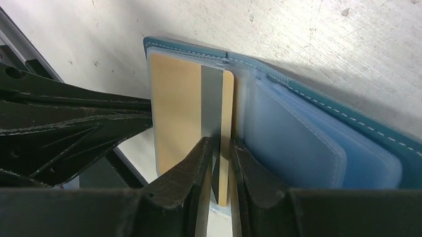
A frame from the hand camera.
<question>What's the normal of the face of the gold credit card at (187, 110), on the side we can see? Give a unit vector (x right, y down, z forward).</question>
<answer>[-0.61, 0.38, -0.70]</answer>
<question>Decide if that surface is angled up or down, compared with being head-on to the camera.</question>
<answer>Down</answer>
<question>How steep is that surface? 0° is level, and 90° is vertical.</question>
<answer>5°</answer>
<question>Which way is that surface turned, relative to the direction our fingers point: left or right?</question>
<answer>Left</answer>
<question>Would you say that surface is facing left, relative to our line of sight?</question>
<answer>Yep</answer>
